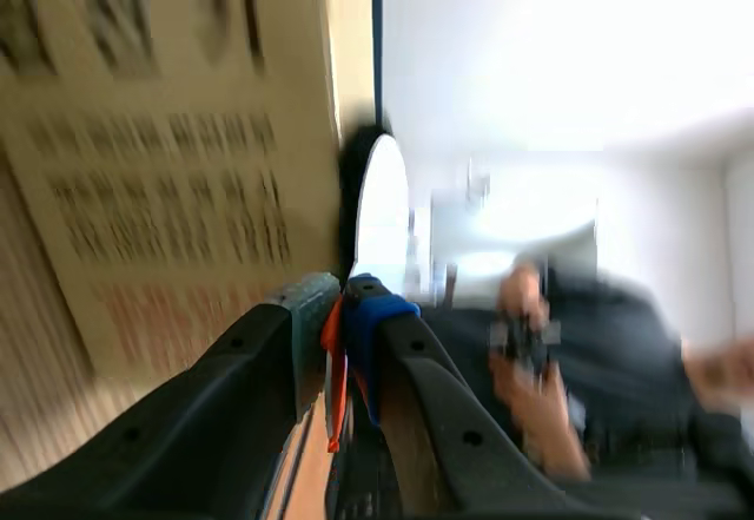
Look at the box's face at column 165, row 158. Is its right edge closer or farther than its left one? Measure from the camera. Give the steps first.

Normal (right, down, forward): (-0.09, 0.45, -0.89)
Result: closer

